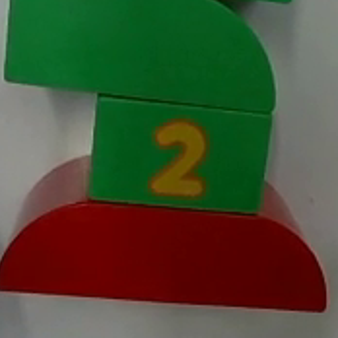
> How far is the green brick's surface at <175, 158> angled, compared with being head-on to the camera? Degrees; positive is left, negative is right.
-3
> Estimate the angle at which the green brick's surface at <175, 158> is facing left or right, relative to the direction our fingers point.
7° right.
